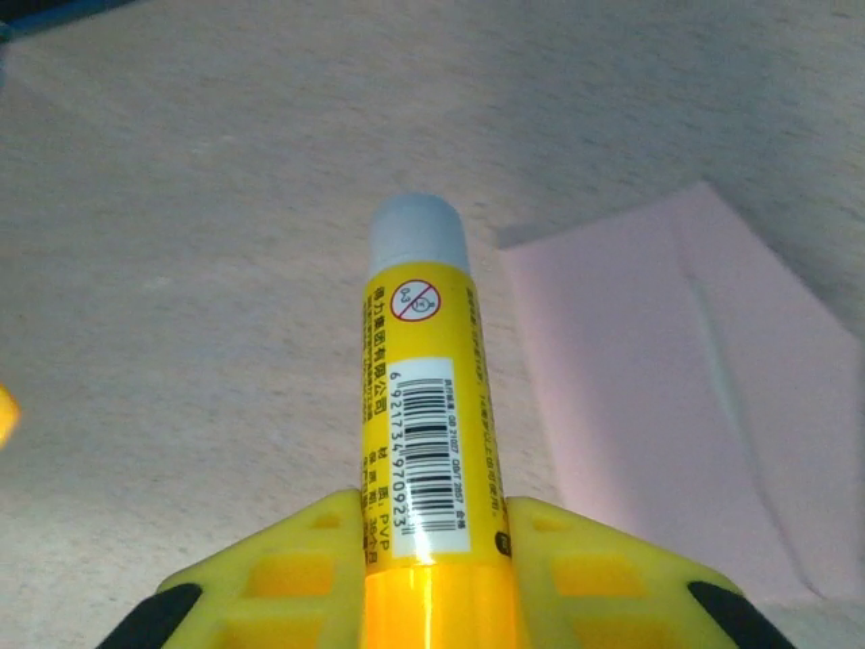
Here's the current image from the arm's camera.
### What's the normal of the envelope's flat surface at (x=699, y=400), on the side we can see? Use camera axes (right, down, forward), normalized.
[-0.37, -0.18, -0.91]

